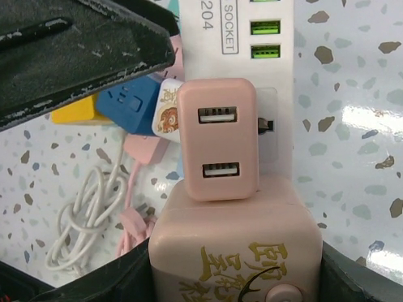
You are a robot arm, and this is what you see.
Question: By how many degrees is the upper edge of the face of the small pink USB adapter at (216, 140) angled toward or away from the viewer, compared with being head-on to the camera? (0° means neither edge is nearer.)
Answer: toward by 6°

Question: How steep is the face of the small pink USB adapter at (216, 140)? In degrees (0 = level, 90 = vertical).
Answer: 26°

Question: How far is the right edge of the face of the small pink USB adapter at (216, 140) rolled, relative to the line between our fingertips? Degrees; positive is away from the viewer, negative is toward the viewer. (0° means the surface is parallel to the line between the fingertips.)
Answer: 4

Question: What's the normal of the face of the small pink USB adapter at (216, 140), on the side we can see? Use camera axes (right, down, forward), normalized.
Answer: x=-0.04, y=0.14, z=-0.99

